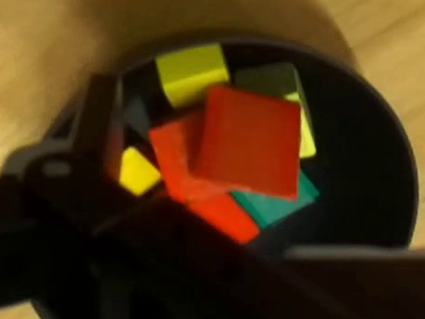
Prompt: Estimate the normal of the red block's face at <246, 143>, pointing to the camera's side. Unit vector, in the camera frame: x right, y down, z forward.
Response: (0.11, -0.19, -0.98)

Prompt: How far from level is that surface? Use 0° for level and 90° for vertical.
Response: 42°.

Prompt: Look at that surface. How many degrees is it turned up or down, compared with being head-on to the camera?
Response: Up by 13°.

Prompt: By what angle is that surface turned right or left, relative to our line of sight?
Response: Right by 9°.

